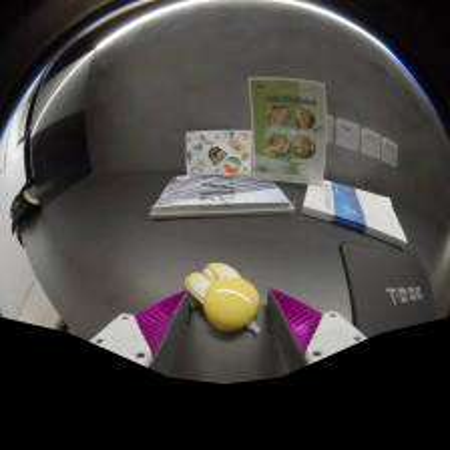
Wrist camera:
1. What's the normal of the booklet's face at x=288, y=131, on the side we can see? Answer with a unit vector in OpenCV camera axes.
[-0.29, 0.52, -0.80]
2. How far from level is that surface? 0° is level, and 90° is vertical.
89 degrees
